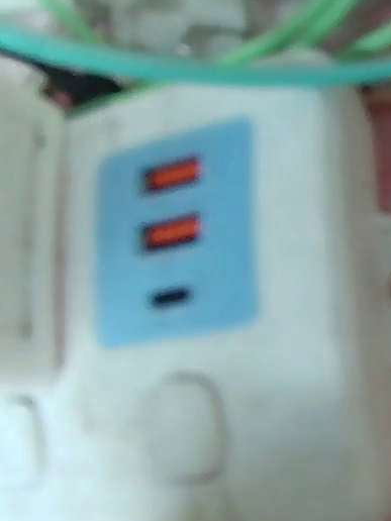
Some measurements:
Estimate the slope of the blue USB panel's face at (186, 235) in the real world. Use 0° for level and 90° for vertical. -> 3°
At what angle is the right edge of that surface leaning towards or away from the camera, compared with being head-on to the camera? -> 29° towards
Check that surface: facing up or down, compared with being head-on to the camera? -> Up
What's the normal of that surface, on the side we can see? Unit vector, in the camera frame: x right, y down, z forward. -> (-0.46, -0.23, -0.86)
